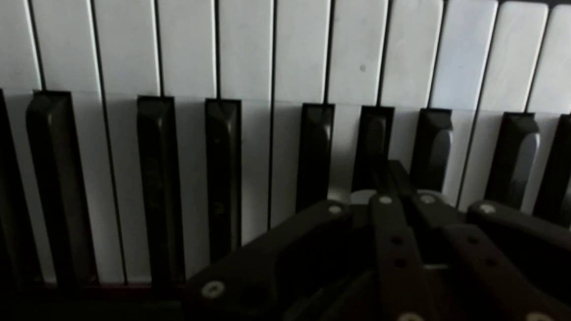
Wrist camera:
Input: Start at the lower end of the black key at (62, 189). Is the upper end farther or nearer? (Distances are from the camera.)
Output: nearer
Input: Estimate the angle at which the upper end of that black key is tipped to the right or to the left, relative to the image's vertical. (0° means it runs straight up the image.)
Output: 9 degrees left
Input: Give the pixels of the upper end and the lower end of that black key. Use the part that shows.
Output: (46, 91) and (77, 287)
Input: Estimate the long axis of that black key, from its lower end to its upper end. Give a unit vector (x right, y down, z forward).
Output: [0.05, -0.93, -0.37]
